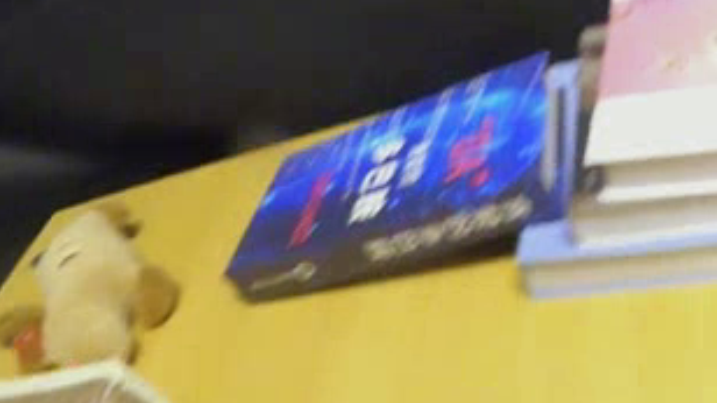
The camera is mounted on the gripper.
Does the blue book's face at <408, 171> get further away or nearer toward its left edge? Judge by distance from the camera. further away
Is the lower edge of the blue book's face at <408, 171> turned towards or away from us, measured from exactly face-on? towards us
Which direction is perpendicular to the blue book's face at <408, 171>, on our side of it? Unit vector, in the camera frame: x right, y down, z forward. (-0.53, -0.72, -0.45)
